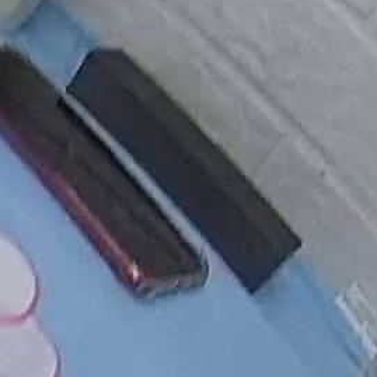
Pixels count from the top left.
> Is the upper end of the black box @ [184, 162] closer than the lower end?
No.
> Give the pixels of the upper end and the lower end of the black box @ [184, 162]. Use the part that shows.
[84, 57] and [277, 274]
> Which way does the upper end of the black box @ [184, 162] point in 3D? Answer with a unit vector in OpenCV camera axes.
[-0.68, -0.71, 0.18]
